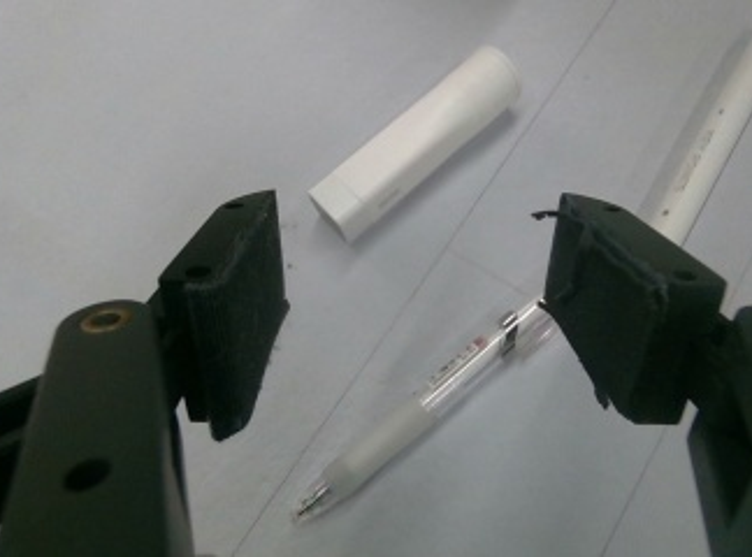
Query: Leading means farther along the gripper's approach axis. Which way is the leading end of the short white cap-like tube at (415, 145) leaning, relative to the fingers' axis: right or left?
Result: Right
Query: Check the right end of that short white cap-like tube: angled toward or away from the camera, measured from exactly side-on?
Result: Away
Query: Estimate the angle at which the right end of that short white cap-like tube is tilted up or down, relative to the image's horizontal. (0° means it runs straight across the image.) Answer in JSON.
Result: {"direction": "up", "degrees": 40}
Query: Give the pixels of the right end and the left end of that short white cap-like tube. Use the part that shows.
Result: (512, 64) and (327, 219)
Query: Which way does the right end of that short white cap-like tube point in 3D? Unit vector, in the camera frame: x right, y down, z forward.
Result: x=0.75, y=-0.65, z=0.07
